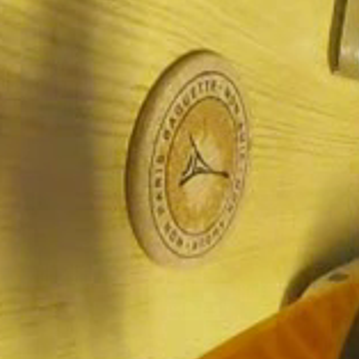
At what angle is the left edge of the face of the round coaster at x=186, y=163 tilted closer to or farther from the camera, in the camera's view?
63° closer.
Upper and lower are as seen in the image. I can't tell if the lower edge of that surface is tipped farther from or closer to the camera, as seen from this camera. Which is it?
Farther.
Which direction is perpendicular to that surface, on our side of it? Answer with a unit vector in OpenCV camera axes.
(0.88, 0.15, -0.45)
